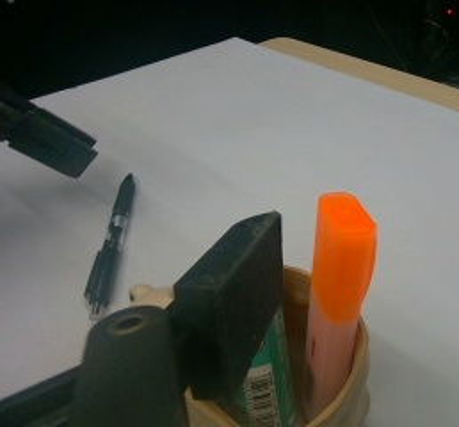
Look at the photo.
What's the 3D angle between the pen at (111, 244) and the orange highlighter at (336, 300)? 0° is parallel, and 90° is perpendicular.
81°
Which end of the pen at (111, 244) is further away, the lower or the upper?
the upper end
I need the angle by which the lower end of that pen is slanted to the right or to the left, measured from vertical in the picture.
to the left by 16°
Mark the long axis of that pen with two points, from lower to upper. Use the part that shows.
(90, 319) and (132, 175)
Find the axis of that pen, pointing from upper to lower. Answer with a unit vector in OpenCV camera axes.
[0.00, 0.66, -0.75]
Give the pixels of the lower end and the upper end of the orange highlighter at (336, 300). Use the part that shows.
(319, 419) and (352, 194)
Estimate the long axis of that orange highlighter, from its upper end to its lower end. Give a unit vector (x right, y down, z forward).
[0.03, 0.84, 0.54]
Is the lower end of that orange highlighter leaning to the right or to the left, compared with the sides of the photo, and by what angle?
to the left by 8°
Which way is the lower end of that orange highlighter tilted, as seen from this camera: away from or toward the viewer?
away from the viewer
